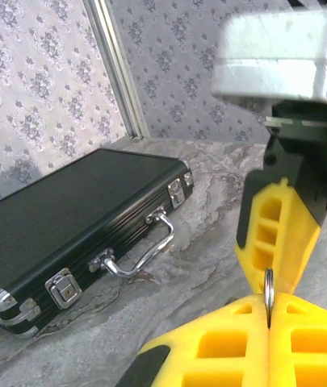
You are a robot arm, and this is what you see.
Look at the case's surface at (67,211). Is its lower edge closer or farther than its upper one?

Closer.

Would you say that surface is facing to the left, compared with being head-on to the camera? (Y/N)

Y

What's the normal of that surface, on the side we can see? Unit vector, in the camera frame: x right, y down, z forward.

x=-0.23, y=-0.84, z=-0.50

